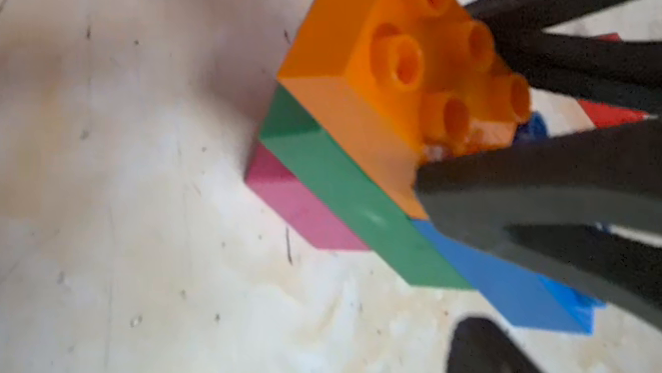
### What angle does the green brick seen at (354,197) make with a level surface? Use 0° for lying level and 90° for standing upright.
3 degrees

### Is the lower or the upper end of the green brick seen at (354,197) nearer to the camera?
upper

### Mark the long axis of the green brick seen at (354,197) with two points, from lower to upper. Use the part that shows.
(458,304) and (262,104)

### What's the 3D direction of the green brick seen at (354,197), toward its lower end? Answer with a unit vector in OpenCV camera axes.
[0.59, 0.54, 0.60]

